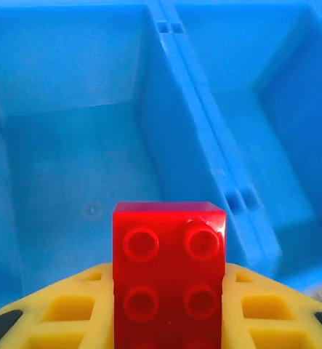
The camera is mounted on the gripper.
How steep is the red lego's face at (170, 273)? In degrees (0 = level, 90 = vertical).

24 deg.

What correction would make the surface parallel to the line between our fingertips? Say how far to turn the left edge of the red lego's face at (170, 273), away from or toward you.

Turn it away from me by 5 deg.

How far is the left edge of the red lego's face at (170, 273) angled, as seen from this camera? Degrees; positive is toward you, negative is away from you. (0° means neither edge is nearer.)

6

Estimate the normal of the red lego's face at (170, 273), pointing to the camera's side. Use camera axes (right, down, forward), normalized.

(0.06, -0.02, -1.00)

